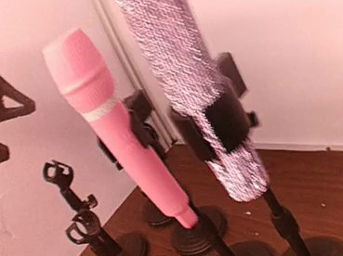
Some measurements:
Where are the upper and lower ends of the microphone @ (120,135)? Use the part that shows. (58,37) and (194,225)
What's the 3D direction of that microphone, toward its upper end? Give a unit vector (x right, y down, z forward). (-0.47, -0.73, -0.50)
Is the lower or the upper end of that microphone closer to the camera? The upper end
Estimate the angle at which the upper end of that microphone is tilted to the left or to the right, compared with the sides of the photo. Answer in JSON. {"direction": "left", "degrees": 36}
